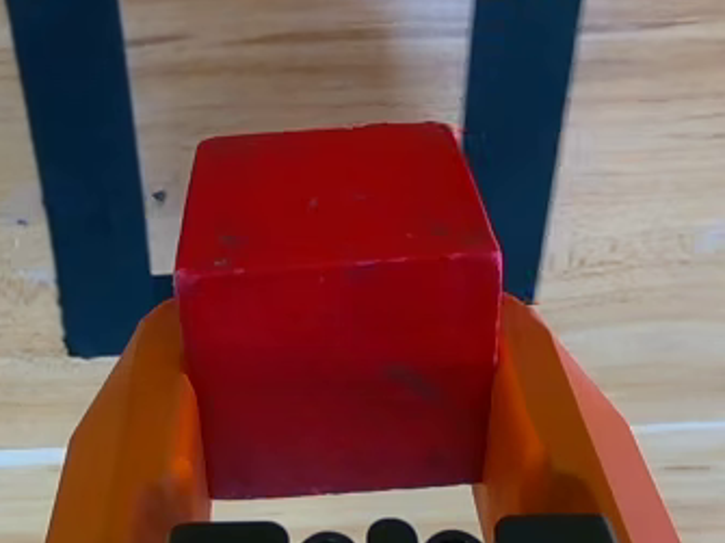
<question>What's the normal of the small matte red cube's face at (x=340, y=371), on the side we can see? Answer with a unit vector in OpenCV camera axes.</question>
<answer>(0.09, 0.46, -0.88)</answer>
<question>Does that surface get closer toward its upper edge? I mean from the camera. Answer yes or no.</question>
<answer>yes</answer>
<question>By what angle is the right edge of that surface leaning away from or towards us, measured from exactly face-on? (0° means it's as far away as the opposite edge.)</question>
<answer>5° away</answer>
